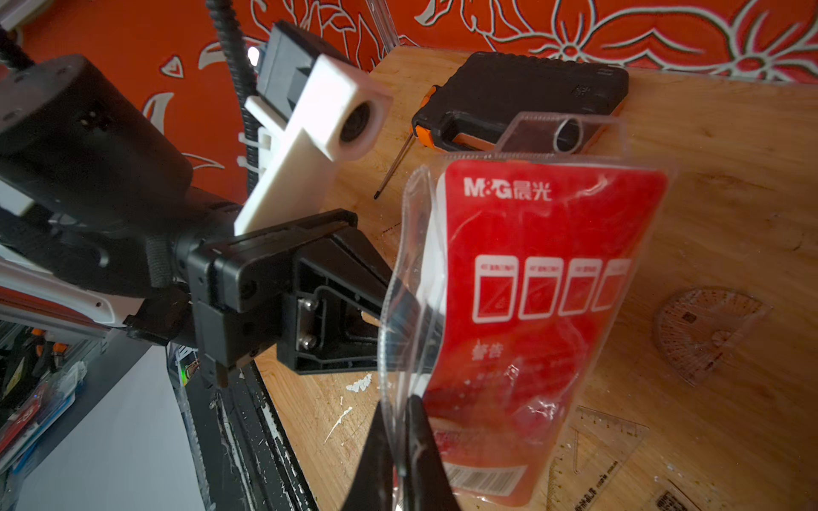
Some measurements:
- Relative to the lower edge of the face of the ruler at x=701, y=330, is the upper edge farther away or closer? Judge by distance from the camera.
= farther away
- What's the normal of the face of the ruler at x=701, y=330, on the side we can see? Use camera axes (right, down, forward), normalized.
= (-0.37, -0.49, -0.79)
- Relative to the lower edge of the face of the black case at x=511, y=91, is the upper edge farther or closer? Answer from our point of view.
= farther
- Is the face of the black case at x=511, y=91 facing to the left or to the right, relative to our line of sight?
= left
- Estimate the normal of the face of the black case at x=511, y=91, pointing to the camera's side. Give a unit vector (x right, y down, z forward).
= (-0.36, -0.48, -0.80)
